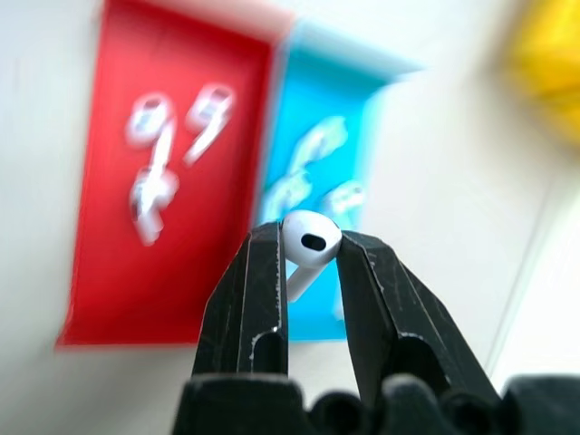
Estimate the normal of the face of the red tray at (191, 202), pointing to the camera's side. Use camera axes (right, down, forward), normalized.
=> x=0.37, y=0.11, z=-0.92
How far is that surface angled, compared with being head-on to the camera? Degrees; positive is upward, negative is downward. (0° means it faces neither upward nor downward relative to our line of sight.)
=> -4
